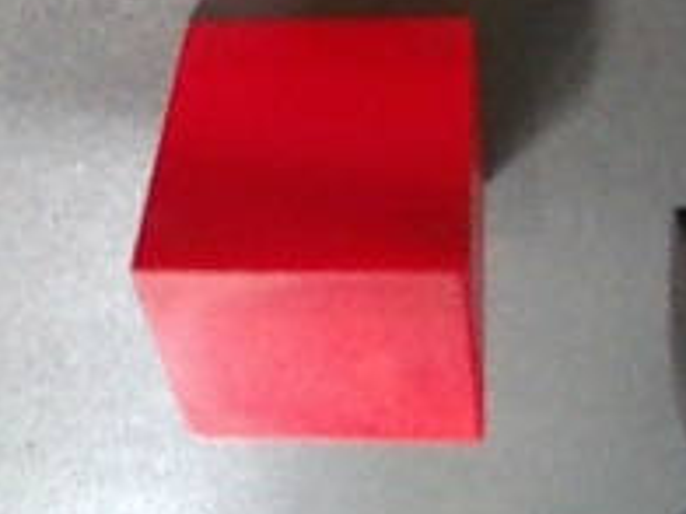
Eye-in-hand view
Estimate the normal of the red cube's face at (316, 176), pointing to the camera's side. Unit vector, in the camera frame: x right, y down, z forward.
[-0.13, -0.55, -0.83]
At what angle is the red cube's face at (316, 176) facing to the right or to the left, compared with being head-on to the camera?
10° left
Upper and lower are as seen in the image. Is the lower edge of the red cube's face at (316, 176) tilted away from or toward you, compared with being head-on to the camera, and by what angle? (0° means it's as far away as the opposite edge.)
37° toward
